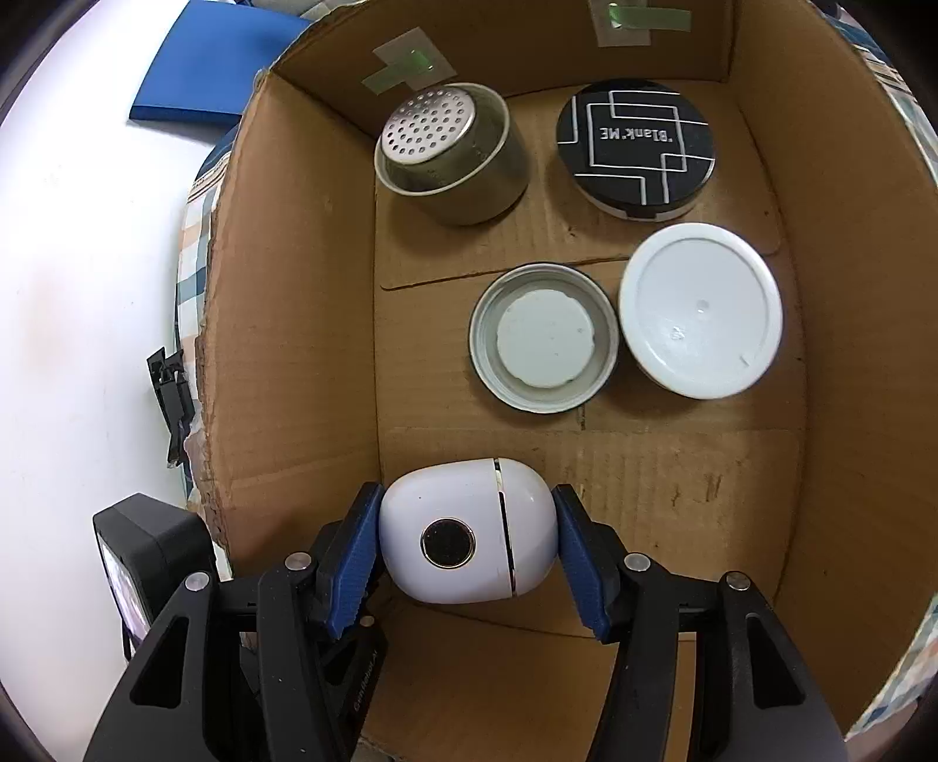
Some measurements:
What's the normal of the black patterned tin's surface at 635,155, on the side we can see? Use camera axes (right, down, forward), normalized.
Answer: [-0.44, 0.12, -0.89]
